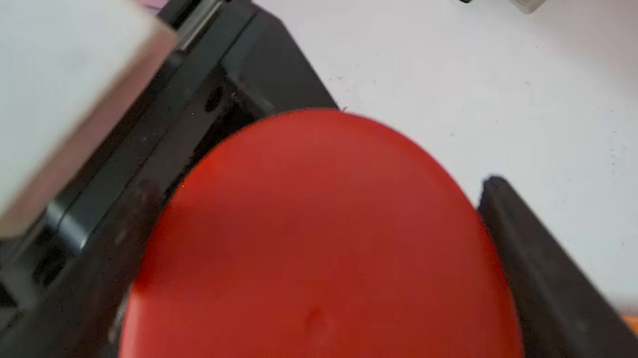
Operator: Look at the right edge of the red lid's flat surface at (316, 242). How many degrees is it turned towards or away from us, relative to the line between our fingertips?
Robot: away by 1°
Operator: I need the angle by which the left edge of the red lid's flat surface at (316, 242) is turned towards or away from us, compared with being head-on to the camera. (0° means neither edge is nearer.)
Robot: 0°
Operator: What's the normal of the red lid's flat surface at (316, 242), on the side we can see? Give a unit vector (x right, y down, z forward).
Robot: x=0.00, y=-0.15, z=-0.99
